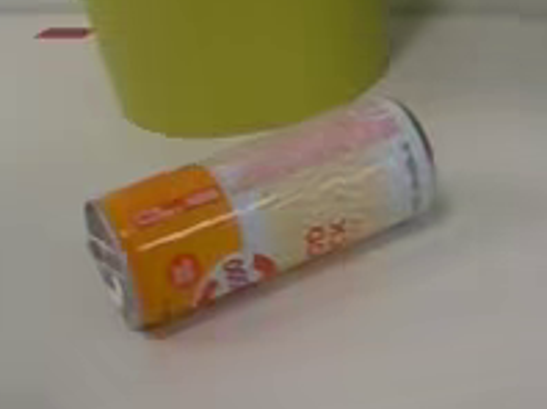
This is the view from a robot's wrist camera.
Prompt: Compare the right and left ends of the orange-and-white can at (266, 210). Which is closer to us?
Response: Left

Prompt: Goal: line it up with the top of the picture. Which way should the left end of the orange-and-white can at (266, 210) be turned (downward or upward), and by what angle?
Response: Turn it up by 21 degrees

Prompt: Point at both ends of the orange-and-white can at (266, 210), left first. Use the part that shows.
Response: (99, 272) and (430, 148)

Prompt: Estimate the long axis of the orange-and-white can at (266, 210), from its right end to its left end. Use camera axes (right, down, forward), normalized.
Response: [-0.88, 0.33, -0.35]

